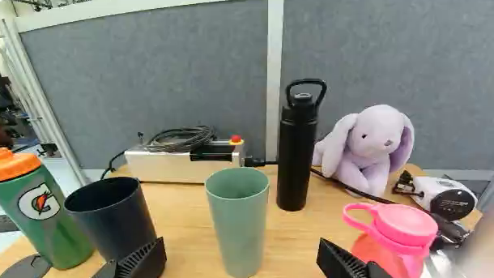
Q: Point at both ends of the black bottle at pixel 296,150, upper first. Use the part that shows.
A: 303,79 and 289,211
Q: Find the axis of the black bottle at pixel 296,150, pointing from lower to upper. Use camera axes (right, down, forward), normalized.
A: [-0.05, -0.95, -0.31]
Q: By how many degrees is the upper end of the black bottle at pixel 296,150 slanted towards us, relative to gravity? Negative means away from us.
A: 1
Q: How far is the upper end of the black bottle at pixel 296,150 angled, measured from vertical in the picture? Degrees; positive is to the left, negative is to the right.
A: -6
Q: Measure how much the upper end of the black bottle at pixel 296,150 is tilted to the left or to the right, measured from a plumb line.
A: To the left by 1 deg
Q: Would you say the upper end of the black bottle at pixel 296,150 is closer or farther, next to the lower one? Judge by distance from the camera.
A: Closer
